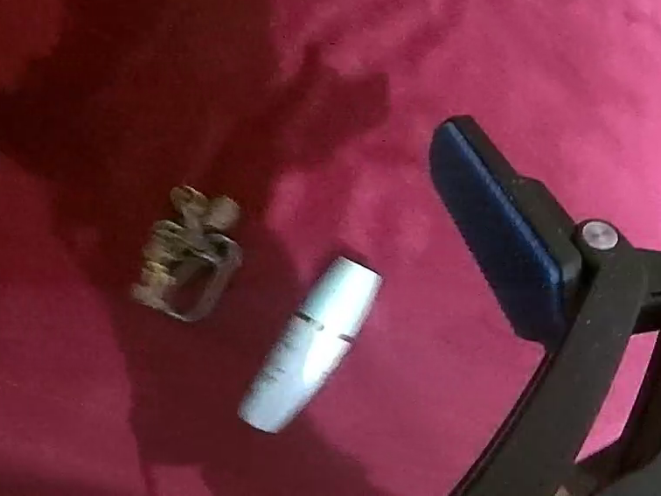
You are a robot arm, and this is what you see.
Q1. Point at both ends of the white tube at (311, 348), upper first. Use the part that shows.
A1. (363, 265) and (254, 427)

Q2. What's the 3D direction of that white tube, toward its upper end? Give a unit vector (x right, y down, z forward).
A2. x=0.48, y=-0.88, z=0.04

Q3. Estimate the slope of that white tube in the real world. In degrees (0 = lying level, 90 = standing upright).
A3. 2°

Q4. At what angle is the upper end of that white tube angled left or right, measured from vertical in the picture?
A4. 34° right

